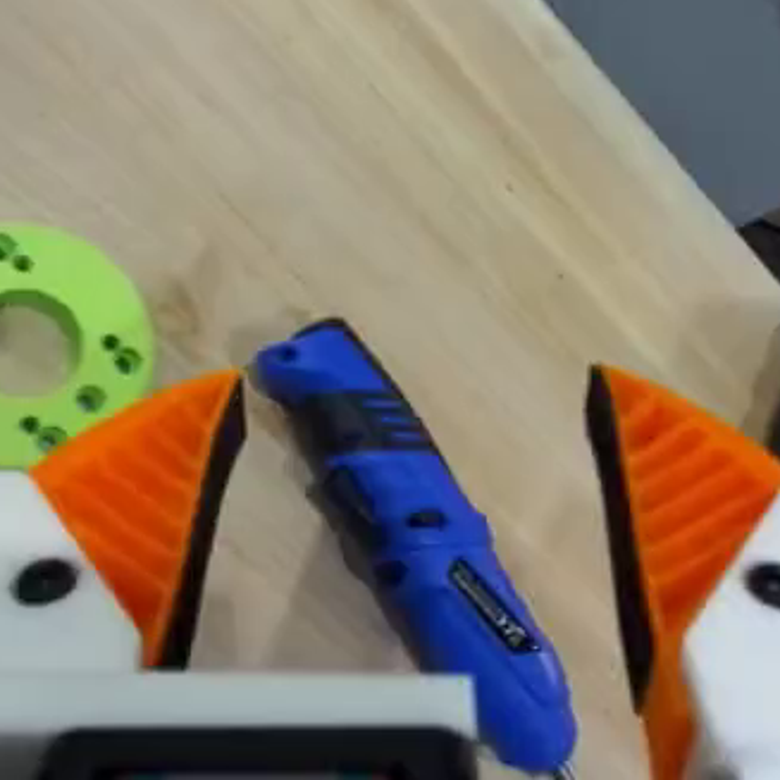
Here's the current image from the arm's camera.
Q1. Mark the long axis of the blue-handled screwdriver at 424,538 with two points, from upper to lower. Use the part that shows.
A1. 297,329 and 568,774

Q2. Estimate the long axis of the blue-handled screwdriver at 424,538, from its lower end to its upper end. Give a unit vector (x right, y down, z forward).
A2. x=-0.52, y=-0.85, z=-0.01

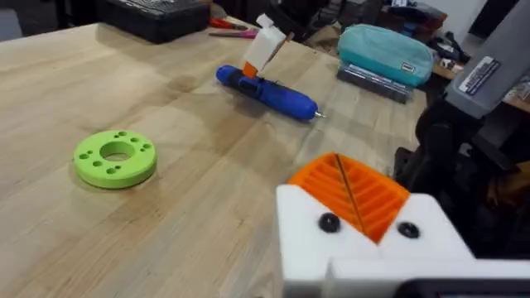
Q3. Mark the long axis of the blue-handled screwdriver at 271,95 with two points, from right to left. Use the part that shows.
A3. 324,118 and 217,71

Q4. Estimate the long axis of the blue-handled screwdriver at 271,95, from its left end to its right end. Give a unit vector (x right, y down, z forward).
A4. x=0.87, y=0.43, z=-0.24

